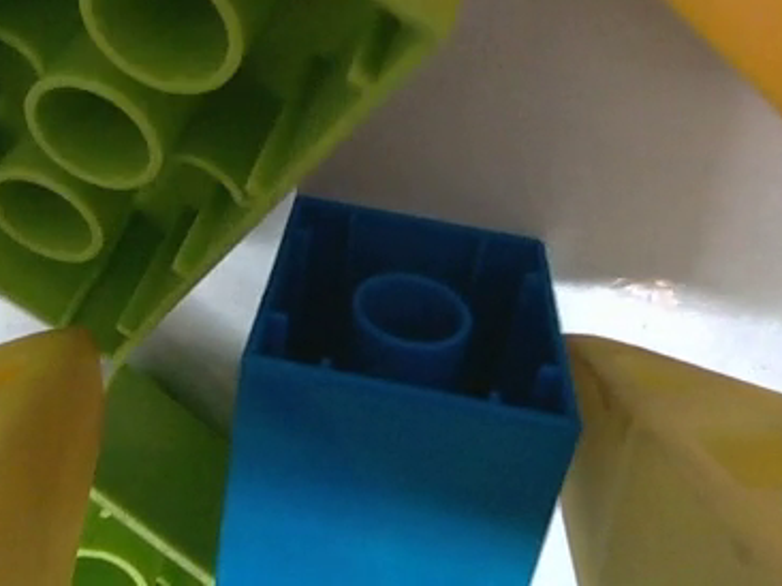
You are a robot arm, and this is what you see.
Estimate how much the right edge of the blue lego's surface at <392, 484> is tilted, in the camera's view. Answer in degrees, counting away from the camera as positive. -7
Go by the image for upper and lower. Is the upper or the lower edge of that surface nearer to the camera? Upper
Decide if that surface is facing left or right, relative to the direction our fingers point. Left
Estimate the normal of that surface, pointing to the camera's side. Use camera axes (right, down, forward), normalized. (-0.08, 0.56, -0.82)
